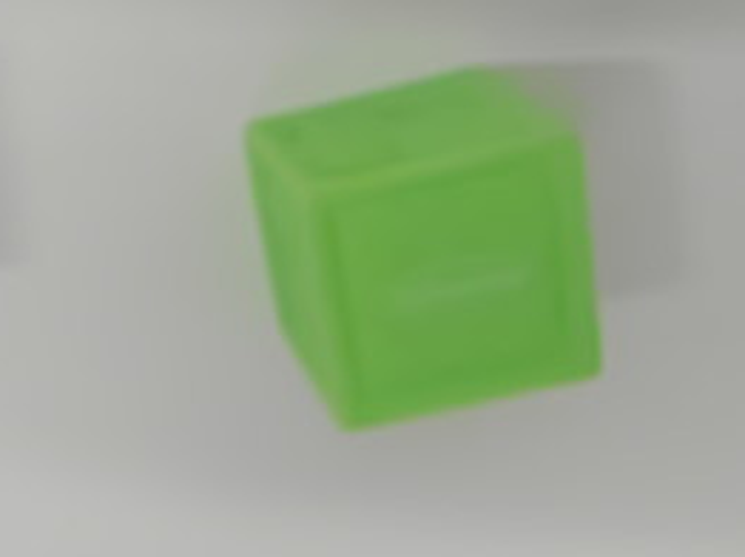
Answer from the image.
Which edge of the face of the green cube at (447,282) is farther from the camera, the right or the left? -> The right edge.
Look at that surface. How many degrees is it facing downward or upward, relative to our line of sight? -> Downward by 22°.
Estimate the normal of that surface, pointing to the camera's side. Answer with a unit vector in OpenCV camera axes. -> x=0.26, y=0.36, z=-0.90
